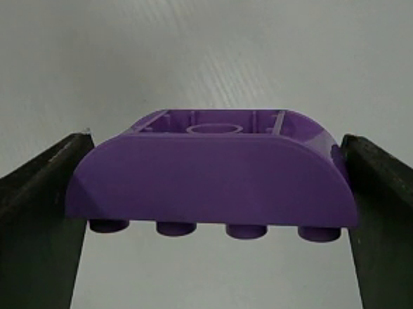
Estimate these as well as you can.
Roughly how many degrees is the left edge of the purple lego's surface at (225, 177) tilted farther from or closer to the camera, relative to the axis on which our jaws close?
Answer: 8° farther
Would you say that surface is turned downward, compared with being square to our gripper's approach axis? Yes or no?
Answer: No
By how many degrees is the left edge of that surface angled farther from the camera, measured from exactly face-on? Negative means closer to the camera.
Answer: 8
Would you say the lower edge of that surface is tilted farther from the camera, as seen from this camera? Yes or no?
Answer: Yes
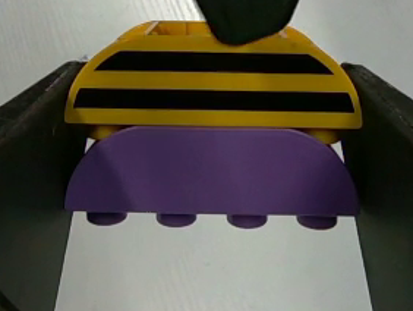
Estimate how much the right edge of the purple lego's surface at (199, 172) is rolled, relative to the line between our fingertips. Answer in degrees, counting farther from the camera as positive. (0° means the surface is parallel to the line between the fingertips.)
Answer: -1
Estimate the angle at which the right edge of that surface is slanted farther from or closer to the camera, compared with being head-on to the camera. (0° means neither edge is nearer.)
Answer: 3° closer
